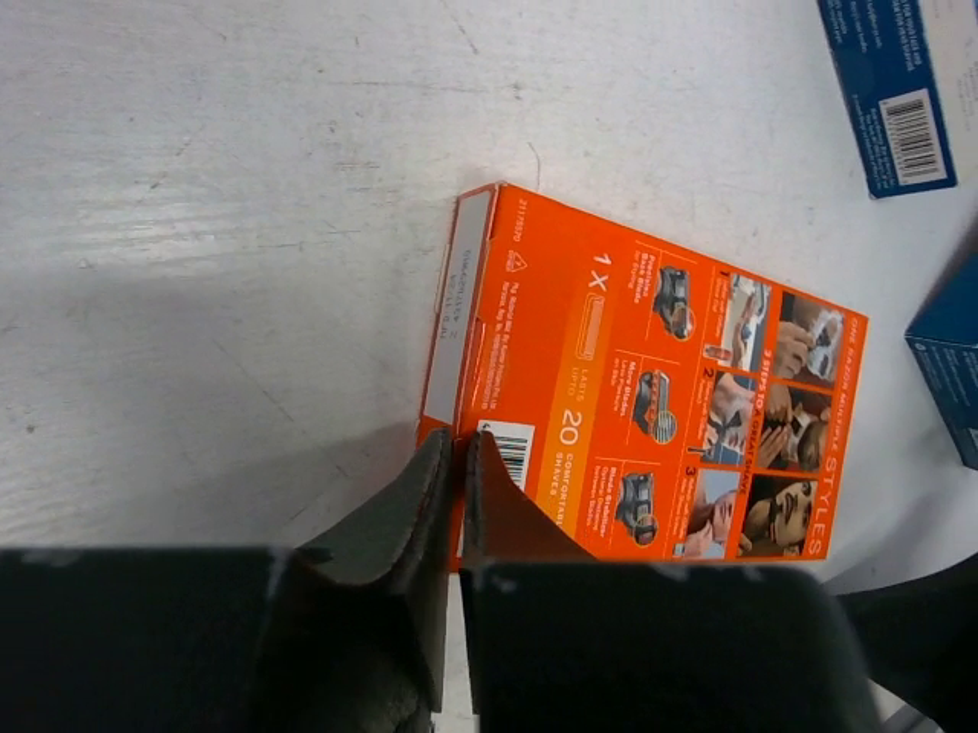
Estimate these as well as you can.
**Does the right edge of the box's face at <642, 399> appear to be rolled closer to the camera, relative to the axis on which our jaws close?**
No.

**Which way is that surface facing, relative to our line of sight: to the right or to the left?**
Right.

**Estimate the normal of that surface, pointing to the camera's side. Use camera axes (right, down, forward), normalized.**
(0.49, 0.10, -0.87)

